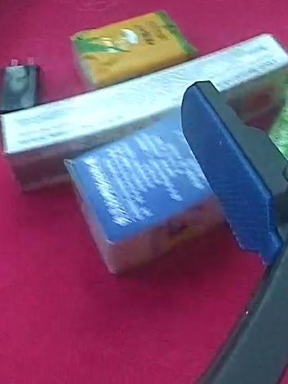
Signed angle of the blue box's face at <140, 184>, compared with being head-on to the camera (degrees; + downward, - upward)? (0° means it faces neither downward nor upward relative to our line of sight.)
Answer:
-28
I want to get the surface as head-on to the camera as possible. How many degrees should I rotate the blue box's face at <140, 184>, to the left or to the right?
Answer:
turn it to the right by 1 deg
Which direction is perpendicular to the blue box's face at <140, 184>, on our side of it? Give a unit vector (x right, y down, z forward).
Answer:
x=-0.01, y=-0.46, z=-0.89
